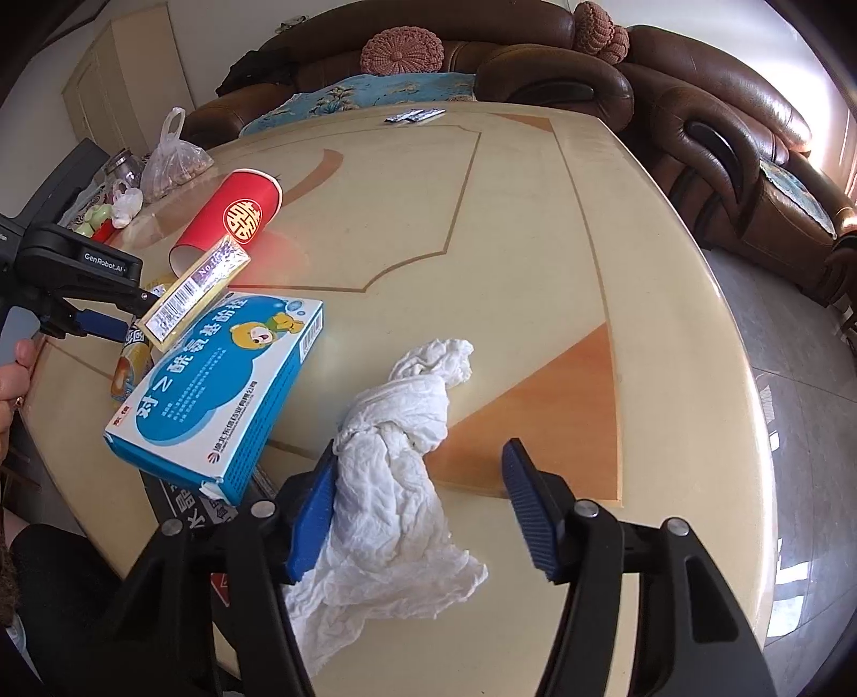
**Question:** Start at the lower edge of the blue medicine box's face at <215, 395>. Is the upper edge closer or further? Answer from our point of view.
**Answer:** Further.

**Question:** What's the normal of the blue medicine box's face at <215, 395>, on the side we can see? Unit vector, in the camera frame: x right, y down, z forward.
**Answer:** (0.15, -0.79, -0.59)

